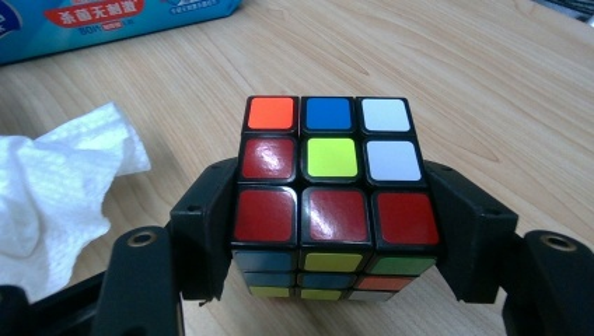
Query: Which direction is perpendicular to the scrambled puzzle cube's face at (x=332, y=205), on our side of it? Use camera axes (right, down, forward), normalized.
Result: x=0.02, y=-0.56, z=-0.83
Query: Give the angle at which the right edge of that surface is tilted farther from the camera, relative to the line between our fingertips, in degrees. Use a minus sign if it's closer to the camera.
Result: 1
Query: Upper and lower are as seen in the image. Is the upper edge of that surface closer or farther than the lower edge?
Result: farther
